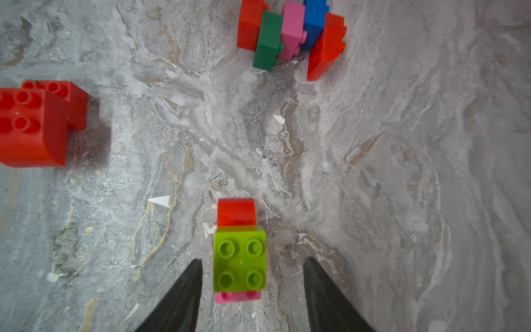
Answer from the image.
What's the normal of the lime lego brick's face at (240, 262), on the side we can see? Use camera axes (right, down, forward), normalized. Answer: (0.20, -0.12, -0.97)
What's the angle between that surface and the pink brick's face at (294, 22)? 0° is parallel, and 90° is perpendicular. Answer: 4 degrees.
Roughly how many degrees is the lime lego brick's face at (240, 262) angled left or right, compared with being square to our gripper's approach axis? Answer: Right by 10 degrees.
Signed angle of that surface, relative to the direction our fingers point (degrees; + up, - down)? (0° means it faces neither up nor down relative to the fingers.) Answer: 34
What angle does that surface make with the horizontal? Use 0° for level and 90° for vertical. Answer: 1 degree.
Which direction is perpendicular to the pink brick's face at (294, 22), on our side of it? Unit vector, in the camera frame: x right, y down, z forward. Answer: (0.17, -0.06, -0.98)
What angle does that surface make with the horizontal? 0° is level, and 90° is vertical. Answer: 3 degrees.
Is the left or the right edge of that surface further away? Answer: Right.
